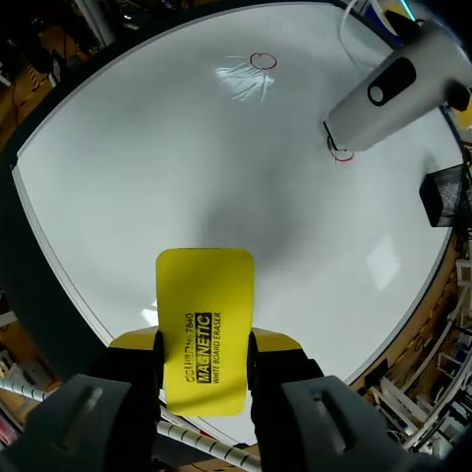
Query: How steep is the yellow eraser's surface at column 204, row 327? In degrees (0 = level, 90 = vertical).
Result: 4 deg.
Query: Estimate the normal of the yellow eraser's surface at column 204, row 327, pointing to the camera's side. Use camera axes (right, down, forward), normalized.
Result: [0.13, -0.09, -0.99]
